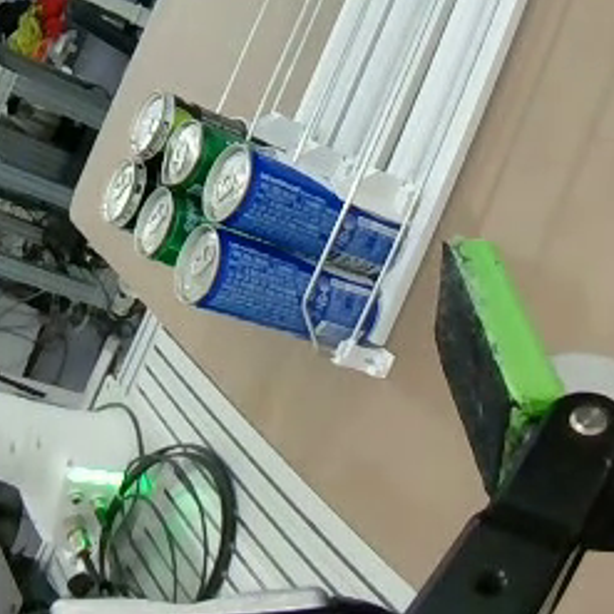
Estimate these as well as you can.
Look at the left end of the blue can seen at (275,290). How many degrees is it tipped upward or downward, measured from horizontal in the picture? 18 degrees up
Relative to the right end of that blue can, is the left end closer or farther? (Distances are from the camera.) closer
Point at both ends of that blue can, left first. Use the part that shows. (177,257) and (373,322)
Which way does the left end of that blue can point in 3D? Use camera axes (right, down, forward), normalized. [-0.81, -0.27, -0.52]
